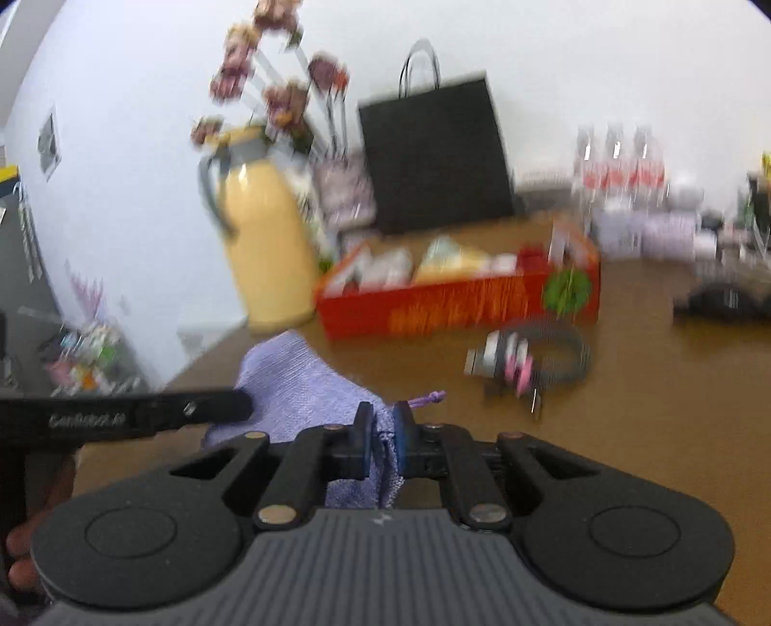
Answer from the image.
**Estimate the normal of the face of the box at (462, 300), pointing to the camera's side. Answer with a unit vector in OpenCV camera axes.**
(-0.22, 0.47, -0.86)

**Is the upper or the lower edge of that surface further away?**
The lower edge.

